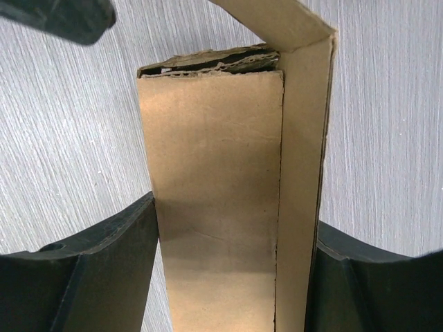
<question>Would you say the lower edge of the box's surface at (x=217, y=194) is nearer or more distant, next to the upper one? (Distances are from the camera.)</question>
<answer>More distant</answer>
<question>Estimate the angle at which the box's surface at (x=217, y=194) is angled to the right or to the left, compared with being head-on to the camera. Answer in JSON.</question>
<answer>{"direction": "left", "degrees": 7}</answer>
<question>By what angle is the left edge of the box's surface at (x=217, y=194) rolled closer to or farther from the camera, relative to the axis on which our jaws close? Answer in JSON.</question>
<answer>{"direction": "farther", "degrees": 5}</answer>
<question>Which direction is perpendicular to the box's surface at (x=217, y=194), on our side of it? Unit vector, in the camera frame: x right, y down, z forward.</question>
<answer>x=-0.09, y=0.35, z=-0.93</answer>
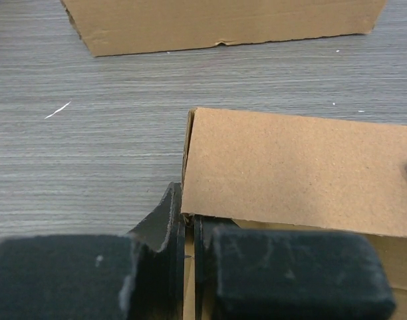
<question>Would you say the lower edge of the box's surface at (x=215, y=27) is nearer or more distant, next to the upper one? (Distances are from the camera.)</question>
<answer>More distant</answer>
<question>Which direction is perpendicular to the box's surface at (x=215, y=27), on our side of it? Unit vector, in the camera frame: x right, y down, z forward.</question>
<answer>x=0.06, y=0.89, z=-0.44</answer>
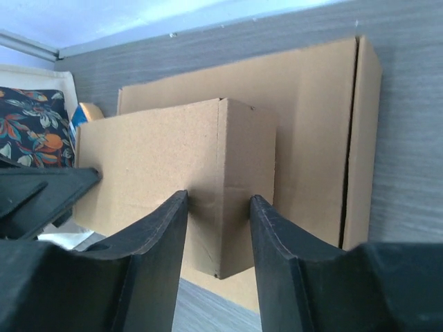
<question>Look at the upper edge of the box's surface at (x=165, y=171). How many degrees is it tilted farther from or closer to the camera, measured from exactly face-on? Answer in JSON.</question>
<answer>{"direction": "farther", "degrees": 2}</answer>
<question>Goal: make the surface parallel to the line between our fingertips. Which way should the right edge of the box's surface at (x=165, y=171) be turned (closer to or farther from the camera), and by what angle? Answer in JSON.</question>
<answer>{"turn": "farther", "degrees": 40}</answer>
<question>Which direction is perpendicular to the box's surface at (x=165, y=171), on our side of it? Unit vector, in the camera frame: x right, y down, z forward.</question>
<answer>x=-0.65, y=-0.03, z=-0.76</answer>
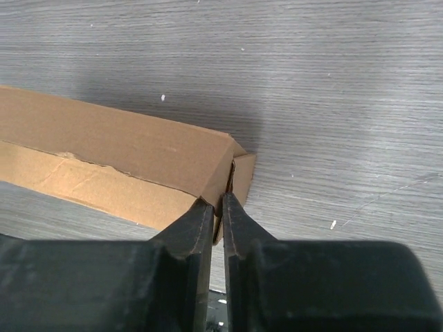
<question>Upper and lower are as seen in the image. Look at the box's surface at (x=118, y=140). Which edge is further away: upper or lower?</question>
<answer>The upper edge</answer>
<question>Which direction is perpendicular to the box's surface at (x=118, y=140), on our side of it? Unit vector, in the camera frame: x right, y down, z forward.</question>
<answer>x=-0.06, y=-0.56, z=-0.82</answer>
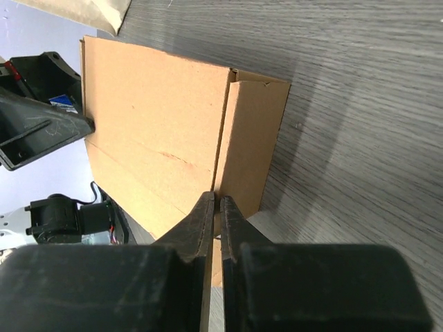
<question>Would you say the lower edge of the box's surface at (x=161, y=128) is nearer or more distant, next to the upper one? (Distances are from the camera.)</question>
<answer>More distant</answer>
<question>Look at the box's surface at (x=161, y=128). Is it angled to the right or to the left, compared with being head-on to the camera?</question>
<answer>Left</answer>
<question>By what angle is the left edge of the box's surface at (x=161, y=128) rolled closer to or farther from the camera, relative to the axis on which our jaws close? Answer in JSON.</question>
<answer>{"direction": "farther", "degrees": 45}</answer>
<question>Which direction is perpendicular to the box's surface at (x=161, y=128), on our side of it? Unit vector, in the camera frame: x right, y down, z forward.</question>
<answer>x=-0.70, y=0.21, z=-0.68</answer>
